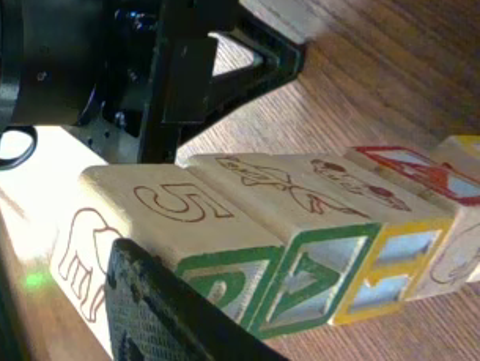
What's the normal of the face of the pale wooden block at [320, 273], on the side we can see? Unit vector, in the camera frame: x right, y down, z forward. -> x=0.69, y=0.47, z=-0.55
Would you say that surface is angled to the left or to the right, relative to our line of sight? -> to the right
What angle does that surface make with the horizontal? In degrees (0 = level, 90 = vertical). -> 87 degrees
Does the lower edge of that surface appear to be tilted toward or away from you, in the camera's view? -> away from me
